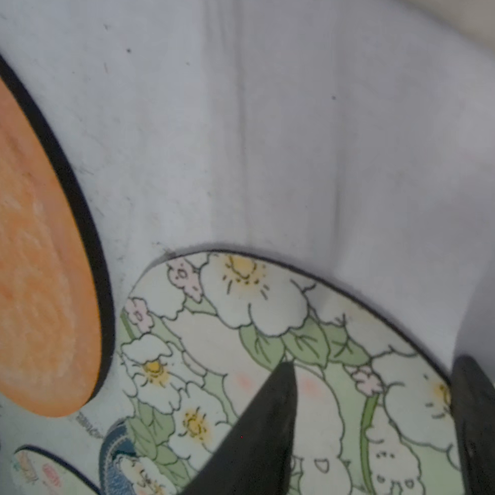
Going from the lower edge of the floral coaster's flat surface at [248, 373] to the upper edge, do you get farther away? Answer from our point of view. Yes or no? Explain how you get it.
Normal (right, down, forward): x=-0.63, y=0.42, z=-0.65
Result: no
